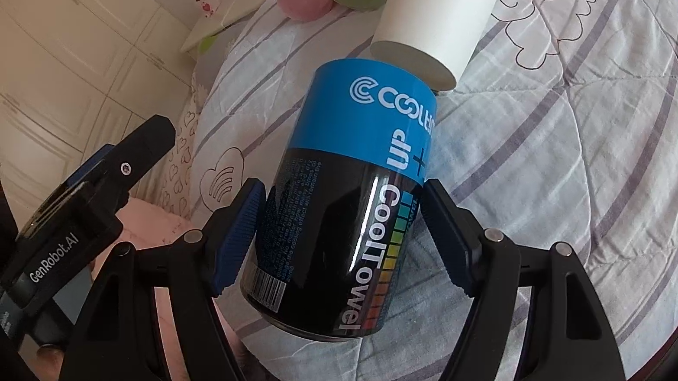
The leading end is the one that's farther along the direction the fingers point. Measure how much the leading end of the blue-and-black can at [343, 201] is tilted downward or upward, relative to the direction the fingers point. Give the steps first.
Ends: upper [376, 61]; lower [306, 338]
Axis, lower to upper (right, down, forward): (0.24, -0.97, 0.06)
Fingers: (0.01, -0.51, 0.86)
Result: Up by 55°.

